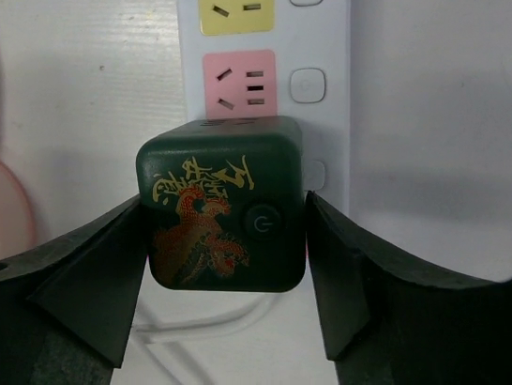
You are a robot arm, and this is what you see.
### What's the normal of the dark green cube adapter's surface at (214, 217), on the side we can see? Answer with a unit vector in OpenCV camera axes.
(-0.10, 0.27, -0.96)

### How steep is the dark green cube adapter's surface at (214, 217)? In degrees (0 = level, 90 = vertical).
6 degrees.

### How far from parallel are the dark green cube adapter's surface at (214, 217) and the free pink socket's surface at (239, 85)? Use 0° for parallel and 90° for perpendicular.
5 degrees.

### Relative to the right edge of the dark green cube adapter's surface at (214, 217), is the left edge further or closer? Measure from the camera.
Further.

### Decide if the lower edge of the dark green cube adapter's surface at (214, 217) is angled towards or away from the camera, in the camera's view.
Away.

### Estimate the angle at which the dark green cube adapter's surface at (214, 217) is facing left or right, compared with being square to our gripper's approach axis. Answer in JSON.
{"direction": "left", "degrees": 10}

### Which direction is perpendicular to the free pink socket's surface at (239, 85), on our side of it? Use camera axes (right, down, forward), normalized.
(-0.18, 0.31, -0.93)

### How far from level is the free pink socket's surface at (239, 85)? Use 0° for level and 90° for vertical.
1 degree.

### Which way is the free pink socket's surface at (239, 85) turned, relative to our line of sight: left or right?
Left.

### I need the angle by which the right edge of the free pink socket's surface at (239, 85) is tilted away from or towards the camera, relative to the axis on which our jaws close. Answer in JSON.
{"direction": "towards", "degrees": 12}

